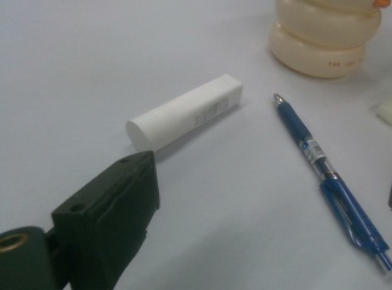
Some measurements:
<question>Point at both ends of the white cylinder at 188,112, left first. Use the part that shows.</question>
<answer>133,143 and 241,83</answer>
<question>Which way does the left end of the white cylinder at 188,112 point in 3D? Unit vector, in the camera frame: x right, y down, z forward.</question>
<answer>[-0.72, 0.49, -0.50]</answer>
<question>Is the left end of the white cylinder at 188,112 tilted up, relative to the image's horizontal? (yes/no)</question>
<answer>No.</answer>
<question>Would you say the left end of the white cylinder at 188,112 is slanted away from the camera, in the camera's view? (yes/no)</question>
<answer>No.</answer>
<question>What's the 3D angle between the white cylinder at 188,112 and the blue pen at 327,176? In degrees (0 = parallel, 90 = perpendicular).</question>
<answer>58 degrees.</answer>
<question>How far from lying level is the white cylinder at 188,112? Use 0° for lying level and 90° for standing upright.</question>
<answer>2 degrees.</answer>
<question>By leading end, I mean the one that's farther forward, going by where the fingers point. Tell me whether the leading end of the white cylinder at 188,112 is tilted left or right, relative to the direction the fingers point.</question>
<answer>Right.</answer>
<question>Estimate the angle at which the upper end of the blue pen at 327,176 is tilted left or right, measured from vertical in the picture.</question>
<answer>33 degrees left.</answer>
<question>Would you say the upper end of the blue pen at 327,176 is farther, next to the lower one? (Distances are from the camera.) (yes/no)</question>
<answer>Yes.</answer>
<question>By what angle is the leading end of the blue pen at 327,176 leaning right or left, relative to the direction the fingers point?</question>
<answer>23 degrees left.</answer>
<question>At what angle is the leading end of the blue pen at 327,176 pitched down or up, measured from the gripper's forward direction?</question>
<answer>33 degrees up.</answer>
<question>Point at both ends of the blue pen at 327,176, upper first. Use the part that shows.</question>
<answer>274,95 and 389,273</answer>
